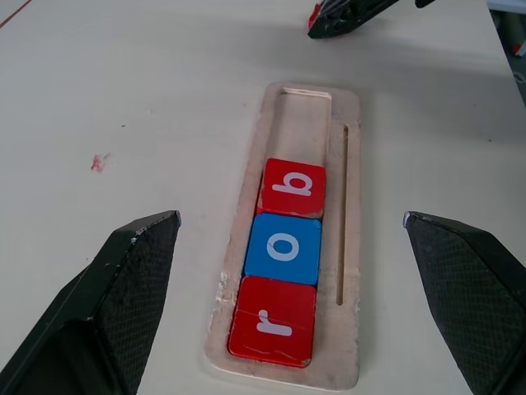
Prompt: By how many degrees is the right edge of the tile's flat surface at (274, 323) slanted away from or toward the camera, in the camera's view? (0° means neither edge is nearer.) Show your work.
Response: Normal (right, down, forward): (0.02, -0.53, -0.85)
Result: 3 deg away

